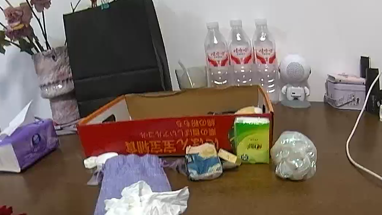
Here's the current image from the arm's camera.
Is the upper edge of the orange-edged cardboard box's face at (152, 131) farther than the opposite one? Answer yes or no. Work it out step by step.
Normal (right, down, forward): [-0.16, 0.29, -0.94]
Result: no
